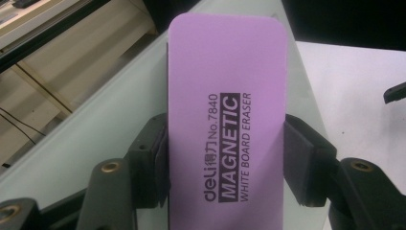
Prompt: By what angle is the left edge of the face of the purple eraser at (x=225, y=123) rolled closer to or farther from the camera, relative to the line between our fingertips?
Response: Closer by 5°.

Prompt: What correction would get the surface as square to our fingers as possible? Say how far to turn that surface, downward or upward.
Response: Turn it down by 15°.

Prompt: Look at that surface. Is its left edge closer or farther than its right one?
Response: Closer.

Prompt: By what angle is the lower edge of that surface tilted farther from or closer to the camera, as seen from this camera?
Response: Farther by 5°.

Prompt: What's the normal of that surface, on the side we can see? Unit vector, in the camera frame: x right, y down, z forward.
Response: [0.09, 0.04, -1.00]

